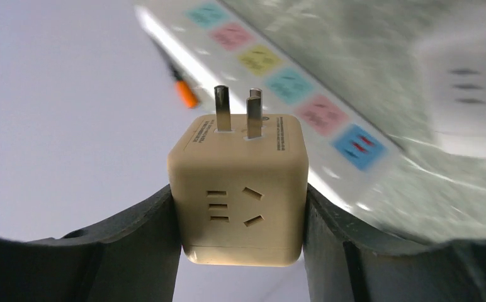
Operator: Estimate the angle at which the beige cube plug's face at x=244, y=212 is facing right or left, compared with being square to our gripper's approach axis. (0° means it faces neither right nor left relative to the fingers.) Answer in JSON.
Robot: {"direction": "left", "degrees": 3}
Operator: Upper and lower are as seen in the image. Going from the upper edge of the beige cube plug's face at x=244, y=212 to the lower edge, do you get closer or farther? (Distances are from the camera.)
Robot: farther
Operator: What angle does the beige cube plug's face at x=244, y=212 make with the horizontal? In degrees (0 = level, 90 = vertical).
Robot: 55 degrees
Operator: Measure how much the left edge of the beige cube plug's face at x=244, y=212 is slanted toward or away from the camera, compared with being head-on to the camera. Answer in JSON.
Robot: {"direction": "away", "degrees": 6}
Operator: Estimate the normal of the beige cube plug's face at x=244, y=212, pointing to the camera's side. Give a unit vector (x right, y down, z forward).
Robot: (-0.09, 0.41, -0.91)
